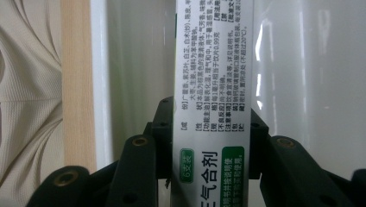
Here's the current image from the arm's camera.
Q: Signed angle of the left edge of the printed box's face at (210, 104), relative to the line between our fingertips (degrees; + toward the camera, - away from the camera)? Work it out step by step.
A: Normal (right, down, forward): (-0.03, 0.02, -1.00)
Line between the fingertips: (1.00, 0.01, 0.01)
Result: -2
